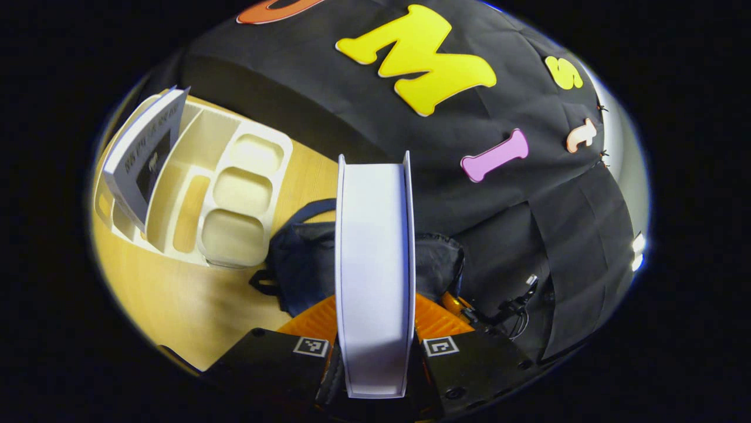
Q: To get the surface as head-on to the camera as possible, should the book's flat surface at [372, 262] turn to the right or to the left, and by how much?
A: Turn it 1 degree left
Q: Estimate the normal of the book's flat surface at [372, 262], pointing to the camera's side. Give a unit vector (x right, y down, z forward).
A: (0.03, -0.27, -0.96)
